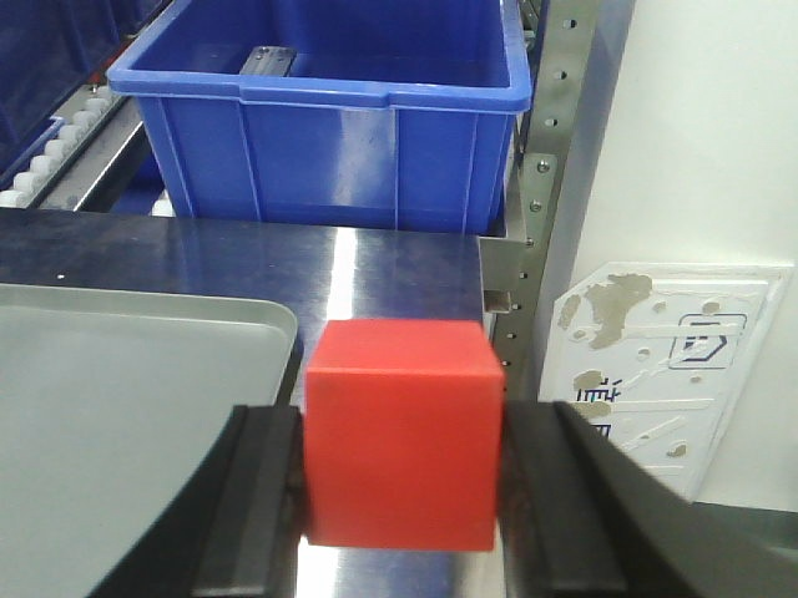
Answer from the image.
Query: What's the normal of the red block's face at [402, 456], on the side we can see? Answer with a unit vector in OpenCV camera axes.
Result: x=0.04, y=0.37, z=-0.93
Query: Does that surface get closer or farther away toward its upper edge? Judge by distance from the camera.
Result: Closer.
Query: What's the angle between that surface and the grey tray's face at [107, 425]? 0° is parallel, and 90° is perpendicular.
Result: 73°.
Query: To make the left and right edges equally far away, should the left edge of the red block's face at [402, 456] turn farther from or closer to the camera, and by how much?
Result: Turn it 3° farther from the camera.
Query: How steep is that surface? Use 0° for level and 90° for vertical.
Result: 76°.
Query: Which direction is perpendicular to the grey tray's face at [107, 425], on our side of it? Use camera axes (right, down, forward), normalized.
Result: x=0.03, y=-0.78, z=-0.62
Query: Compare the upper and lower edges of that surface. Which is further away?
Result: Upper.
